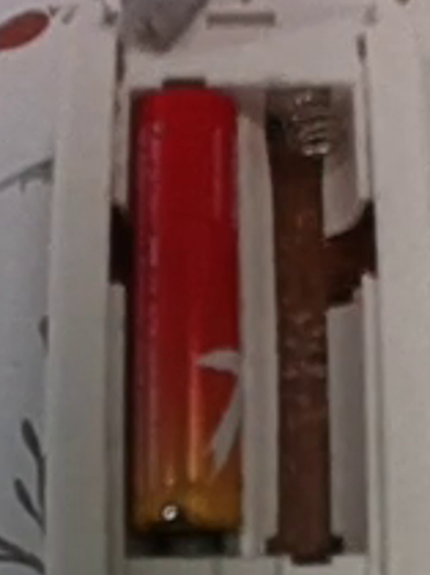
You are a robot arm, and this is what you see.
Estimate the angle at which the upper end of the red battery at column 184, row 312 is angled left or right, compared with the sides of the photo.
Left by 1 degree.
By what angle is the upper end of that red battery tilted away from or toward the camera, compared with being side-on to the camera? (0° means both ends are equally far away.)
Away from the camera by 18 degrees.
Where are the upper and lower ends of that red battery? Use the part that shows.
column 183, row 89 and column 187, row 535
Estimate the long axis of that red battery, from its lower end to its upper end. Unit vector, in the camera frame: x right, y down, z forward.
[-0.02, -0.95, 0.31]
